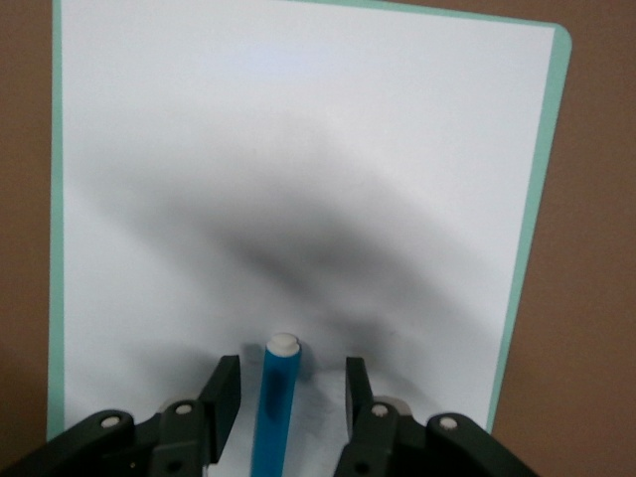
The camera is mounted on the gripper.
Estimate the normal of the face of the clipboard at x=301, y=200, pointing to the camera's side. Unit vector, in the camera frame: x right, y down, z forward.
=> (-0.02, 0.14, -0.99)
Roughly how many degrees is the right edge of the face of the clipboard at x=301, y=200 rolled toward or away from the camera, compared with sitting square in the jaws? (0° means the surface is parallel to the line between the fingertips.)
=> toward by 1 degree
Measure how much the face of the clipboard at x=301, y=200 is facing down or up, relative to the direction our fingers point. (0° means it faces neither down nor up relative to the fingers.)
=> down by 1 degree
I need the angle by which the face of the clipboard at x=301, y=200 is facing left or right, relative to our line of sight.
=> left by 3 degrees
